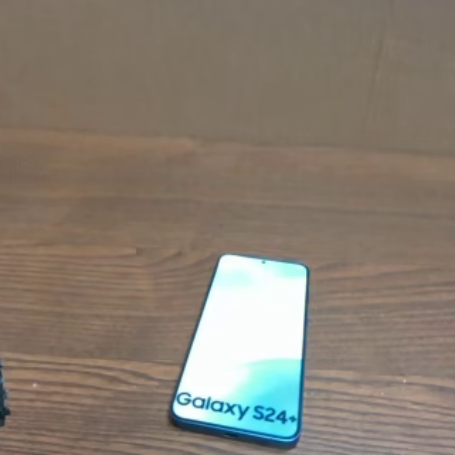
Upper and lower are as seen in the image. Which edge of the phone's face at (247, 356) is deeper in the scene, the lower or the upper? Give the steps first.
Normal (right, down, forward): [0.03, -0.83, -0.56]
Result: Upper.

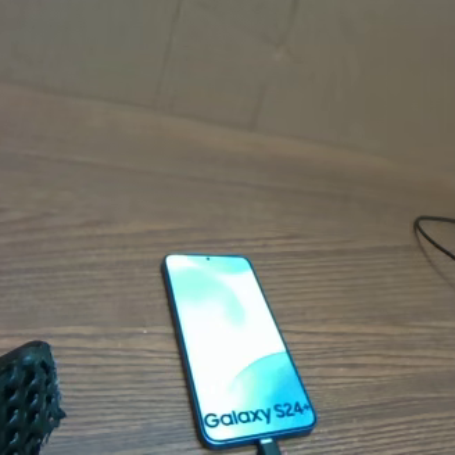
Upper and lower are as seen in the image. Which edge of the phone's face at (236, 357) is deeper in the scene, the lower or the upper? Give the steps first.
Normal (right, down, forward): [0.27, -0.78, -0.56]
Result: Upper.

